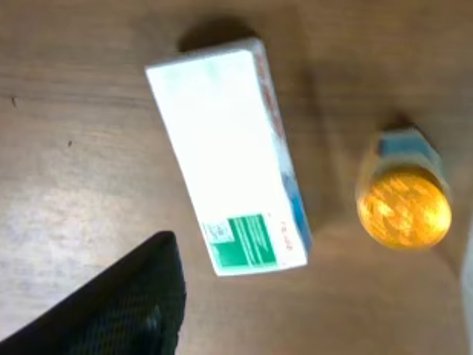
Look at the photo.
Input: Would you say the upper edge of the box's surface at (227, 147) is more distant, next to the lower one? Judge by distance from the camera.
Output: no
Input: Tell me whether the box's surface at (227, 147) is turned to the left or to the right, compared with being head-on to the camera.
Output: left
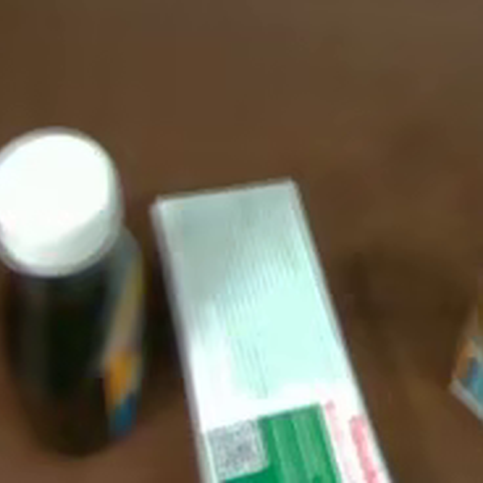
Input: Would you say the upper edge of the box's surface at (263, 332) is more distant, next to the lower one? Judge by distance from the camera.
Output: yes
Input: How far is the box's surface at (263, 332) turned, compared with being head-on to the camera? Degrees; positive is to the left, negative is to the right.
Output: -3
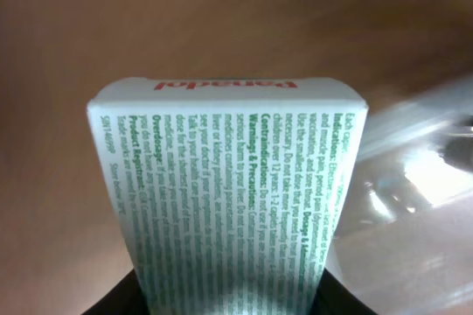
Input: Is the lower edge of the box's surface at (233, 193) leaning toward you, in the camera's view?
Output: no
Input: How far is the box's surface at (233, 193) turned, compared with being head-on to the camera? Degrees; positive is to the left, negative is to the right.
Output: 0
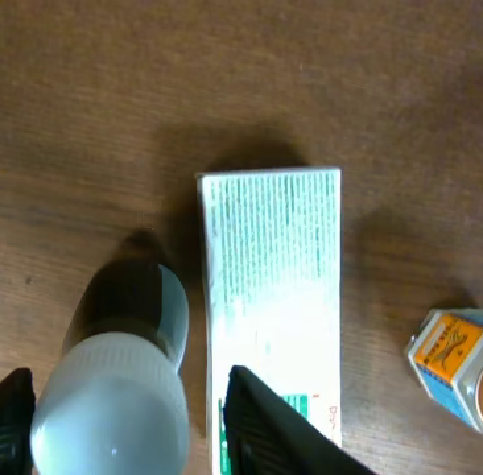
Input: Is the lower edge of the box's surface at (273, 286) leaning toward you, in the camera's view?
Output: no
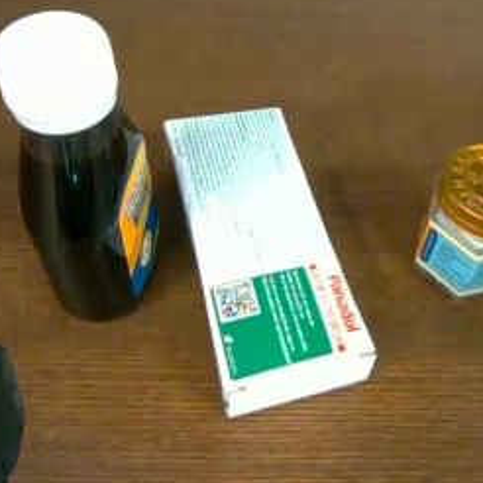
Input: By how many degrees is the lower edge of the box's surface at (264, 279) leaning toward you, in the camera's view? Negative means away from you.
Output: 30
